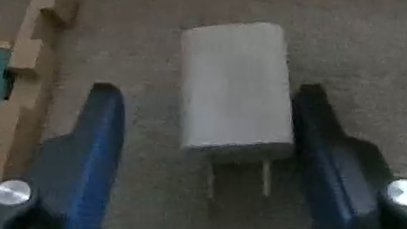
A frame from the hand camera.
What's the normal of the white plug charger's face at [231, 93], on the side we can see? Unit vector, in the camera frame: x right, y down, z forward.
[-0.18, -0.25, -0.95]
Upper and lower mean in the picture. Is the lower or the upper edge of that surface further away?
upper
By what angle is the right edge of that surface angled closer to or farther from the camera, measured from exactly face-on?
closer by 8°
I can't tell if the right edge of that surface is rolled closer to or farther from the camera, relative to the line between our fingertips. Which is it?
closer
